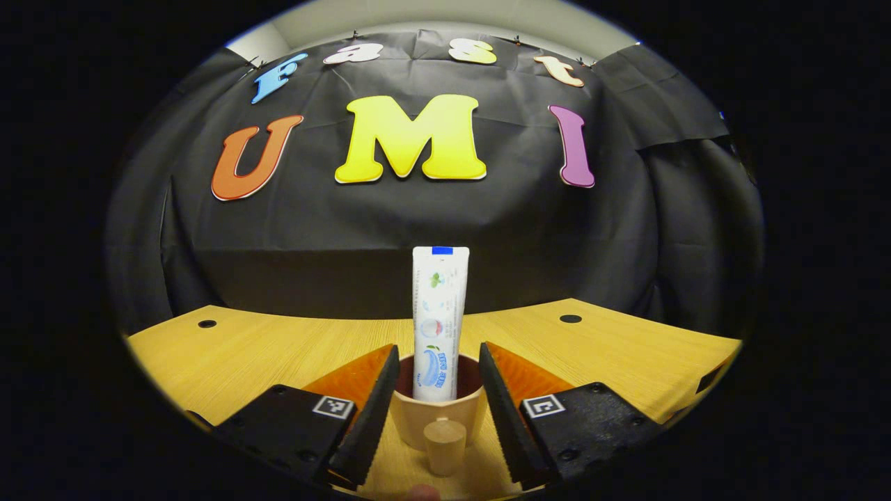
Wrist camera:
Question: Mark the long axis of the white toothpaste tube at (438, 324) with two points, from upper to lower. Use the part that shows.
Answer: (443, 246) and (433, 401)

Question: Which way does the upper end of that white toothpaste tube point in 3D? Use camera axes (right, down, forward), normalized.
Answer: (0.06, -0.99, 0.14)

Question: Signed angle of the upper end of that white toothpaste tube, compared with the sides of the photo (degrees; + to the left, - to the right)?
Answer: -4

